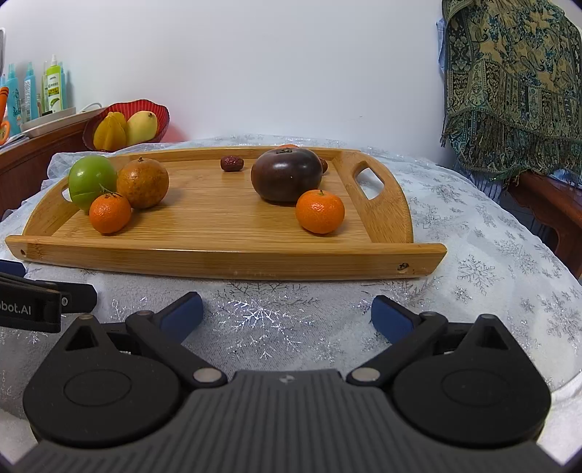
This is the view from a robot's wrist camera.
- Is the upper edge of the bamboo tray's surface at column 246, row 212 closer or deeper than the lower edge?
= Deeper
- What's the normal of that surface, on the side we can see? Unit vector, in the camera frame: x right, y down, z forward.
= (0.01, -0.85, -0.53)
